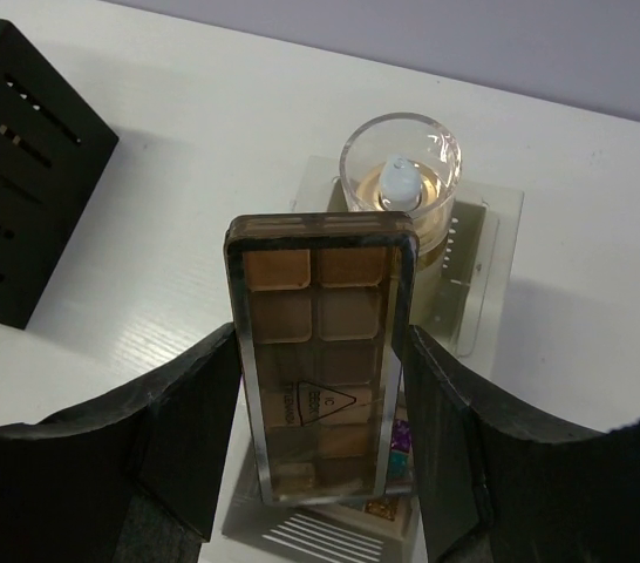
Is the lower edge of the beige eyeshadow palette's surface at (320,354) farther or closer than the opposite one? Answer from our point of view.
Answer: Farther.
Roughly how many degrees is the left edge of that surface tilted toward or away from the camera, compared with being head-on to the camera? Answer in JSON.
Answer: {"direction": "away", "degrees": 1}
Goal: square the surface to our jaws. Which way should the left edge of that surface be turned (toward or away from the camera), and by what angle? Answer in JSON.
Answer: {"turn": "away", "degrees": 1}
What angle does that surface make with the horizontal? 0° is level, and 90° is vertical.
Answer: 55 degrees.
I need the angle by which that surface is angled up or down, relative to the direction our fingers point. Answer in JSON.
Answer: {"direction": "up", "degrees": 15}
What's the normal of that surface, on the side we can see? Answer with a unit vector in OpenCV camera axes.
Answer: (-0.02, 0.58, -0.82)
